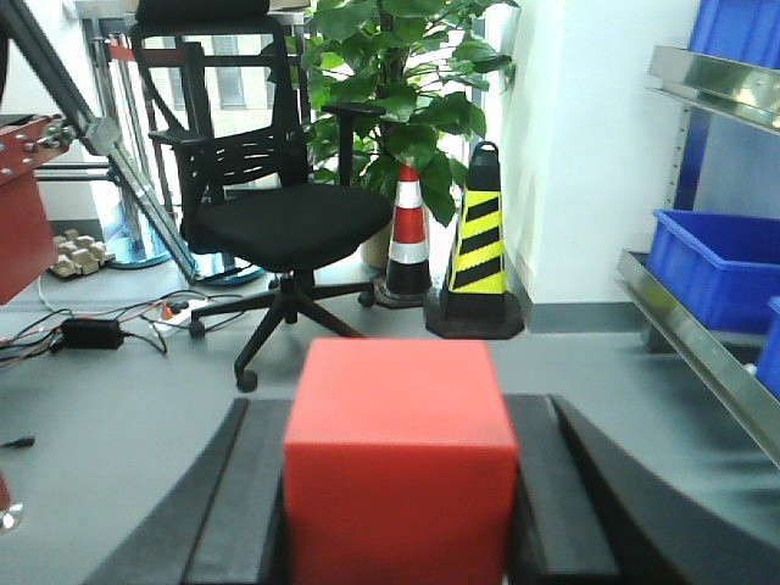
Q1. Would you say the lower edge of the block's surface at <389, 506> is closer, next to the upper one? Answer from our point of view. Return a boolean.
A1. False

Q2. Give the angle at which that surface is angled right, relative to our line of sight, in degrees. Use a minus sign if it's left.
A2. 1

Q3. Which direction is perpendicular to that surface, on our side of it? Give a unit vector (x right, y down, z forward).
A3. (0.02, 0.37, -0.93)

